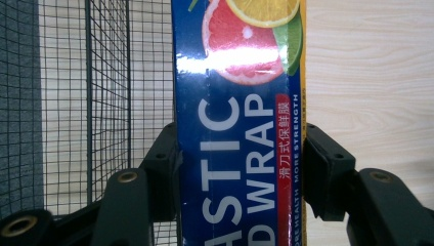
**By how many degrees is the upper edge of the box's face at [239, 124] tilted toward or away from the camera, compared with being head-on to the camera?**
Toward the camera by 2 degrees.

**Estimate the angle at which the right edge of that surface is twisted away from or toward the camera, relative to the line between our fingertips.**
Toward the camera by 1 degree.

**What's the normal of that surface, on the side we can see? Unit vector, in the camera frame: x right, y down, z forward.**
(-0.02, 0.03, -1.00)

